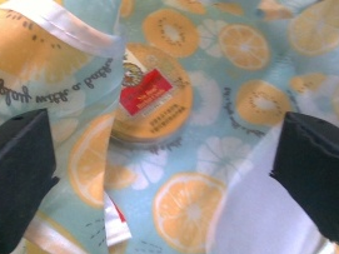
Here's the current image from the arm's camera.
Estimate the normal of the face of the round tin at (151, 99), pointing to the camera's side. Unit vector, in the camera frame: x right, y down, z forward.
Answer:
x=0.27, y=-0.40, z=-0.87
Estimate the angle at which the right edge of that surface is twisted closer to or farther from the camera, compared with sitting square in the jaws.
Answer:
11° farther from the camera
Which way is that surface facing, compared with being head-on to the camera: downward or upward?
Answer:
upward
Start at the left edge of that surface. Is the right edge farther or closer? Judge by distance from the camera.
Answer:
farther
